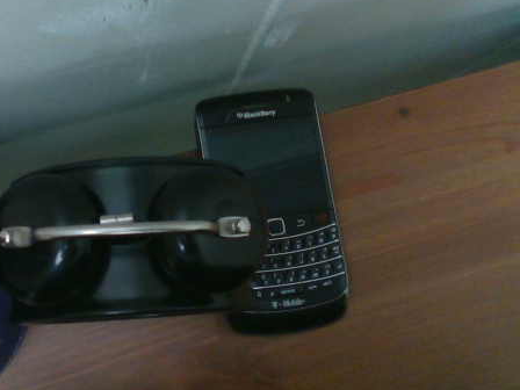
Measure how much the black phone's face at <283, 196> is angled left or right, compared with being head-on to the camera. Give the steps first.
Normal (right, down, forward): (0.15, -0.10, -0.98)
Result: 10° right
